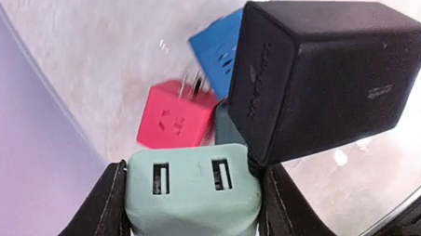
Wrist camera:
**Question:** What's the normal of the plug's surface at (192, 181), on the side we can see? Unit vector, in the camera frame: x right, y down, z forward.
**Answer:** [0.05, -0.68, -0.73]

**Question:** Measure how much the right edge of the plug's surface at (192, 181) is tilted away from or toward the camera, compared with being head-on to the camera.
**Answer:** Away by 1°

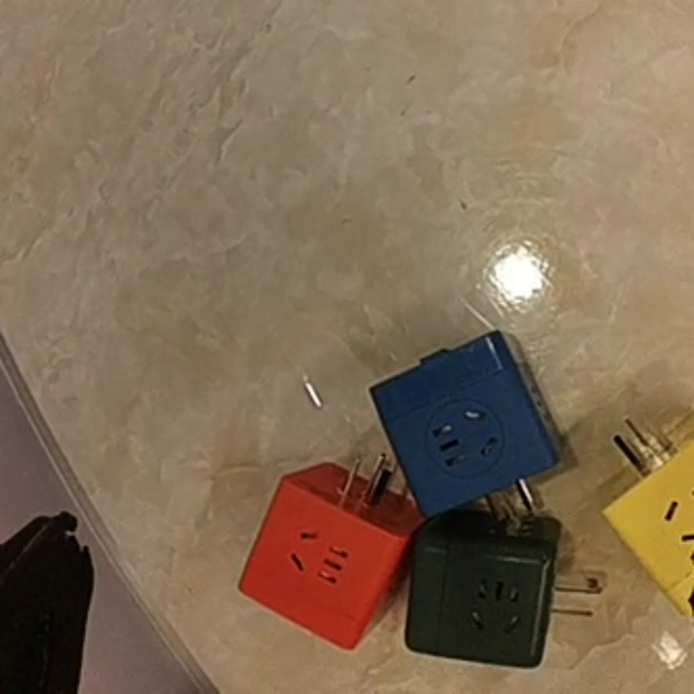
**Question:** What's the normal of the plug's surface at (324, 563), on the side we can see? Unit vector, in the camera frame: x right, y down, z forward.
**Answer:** [-0.35, -0.04, -0.93]

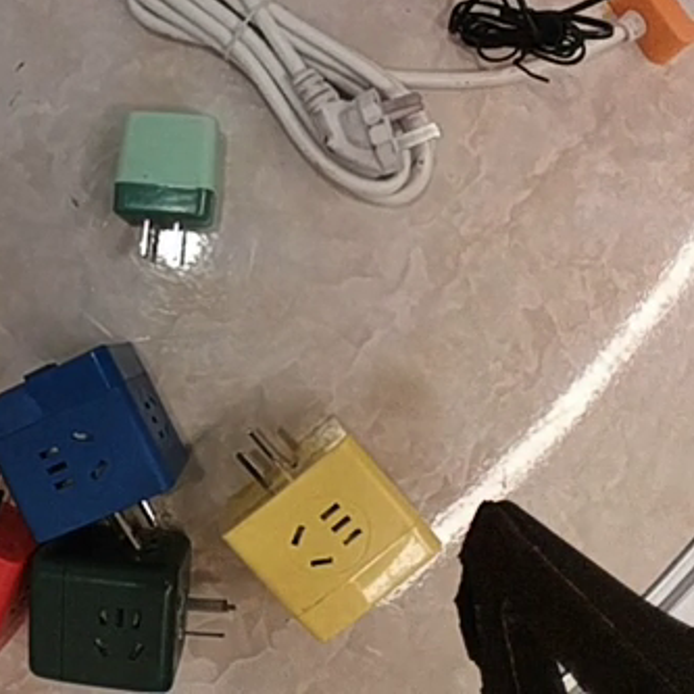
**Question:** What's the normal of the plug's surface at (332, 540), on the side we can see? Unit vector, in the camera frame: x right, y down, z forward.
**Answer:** [0.11, 0.02, -0.99]

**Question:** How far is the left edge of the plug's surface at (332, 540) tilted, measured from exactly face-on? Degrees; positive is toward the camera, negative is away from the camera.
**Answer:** 5

